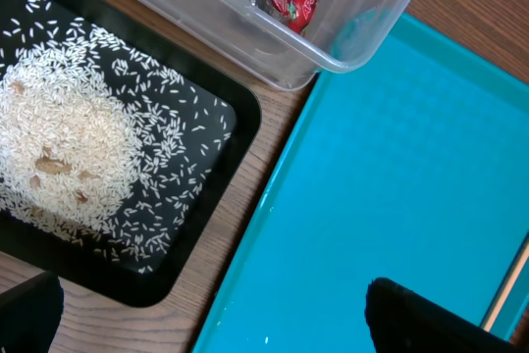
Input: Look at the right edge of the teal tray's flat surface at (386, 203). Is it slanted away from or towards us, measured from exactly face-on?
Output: Away from us.
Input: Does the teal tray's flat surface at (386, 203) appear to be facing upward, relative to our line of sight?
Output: Nope.
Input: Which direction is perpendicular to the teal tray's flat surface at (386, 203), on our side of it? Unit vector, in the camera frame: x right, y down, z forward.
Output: x=0.28, y=0.12, z=-0.95
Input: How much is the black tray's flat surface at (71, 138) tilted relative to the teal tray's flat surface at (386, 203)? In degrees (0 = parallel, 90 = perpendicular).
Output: 1°.
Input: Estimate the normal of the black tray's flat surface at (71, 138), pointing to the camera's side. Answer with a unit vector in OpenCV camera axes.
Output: x=0.29, y=0.12, z=-0.95
